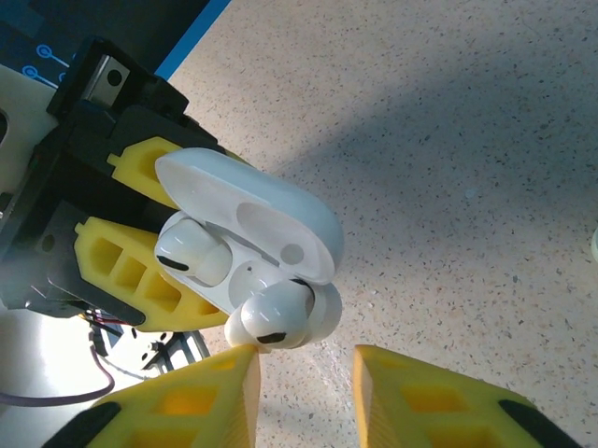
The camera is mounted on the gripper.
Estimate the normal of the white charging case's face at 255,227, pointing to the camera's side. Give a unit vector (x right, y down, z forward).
x=-0.55, y=0.53, z=-0.64
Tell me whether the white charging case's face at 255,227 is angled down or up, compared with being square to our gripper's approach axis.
Down.
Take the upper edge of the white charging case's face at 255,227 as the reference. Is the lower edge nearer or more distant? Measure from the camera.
More distant.
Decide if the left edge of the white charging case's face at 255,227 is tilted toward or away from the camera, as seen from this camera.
Away.
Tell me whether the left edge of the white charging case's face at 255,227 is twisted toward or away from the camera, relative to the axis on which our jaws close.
Away.
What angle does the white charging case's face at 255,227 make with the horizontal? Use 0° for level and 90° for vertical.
49°.
